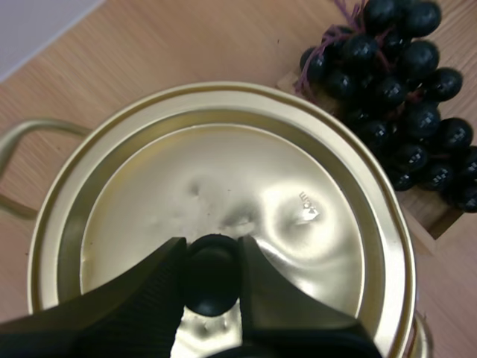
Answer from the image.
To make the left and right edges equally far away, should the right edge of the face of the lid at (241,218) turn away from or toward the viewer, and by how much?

Turn it 2° away from the viewer

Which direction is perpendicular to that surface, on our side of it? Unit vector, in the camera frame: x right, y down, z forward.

(-0.04, -0.05, -1.00)

